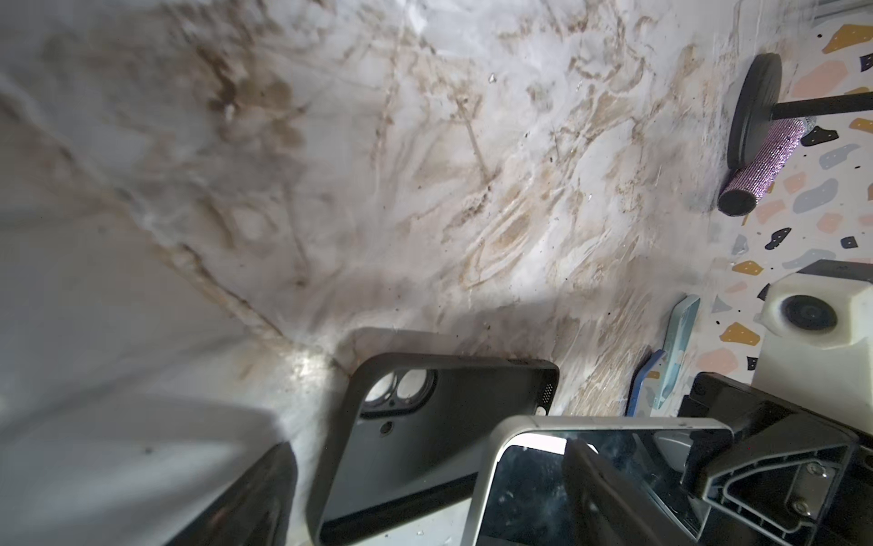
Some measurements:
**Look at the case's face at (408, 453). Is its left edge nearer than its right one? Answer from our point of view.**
yes

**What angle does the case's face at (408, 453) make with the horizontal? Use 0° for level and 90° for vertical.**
2°

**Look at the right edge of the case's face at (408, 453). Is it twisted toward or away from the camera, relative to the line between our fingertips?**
away from the camera

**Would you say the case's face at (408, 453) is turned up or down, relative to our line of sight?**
down

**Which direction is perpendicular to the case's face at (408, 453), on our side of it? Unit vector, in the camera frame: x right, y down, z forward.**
x=0.61, y=0.25, z=-0.75

